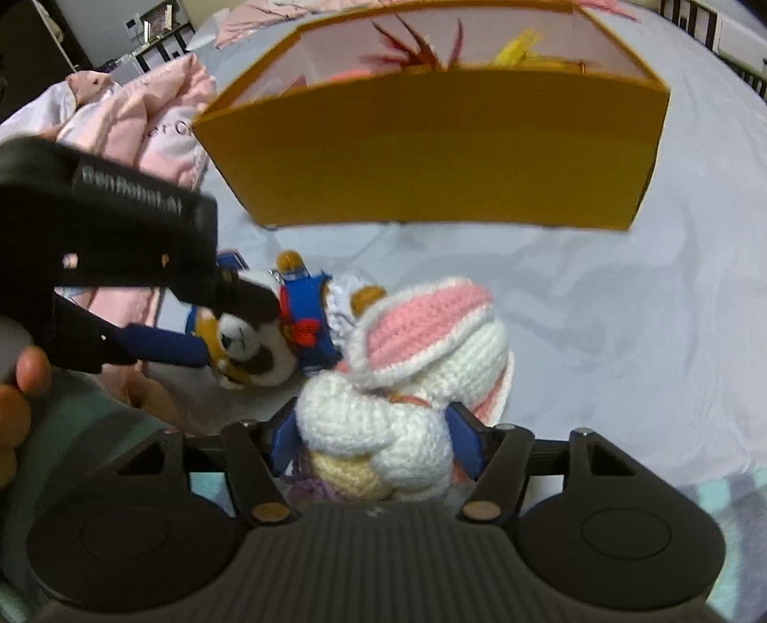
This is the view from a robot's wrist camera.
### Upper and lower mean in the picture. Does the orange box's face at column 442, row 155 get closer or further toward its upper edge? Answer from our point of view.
closer

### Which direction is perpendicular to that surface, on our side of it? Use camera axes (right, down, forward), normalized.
[-0.18, 0.87, -0.46]

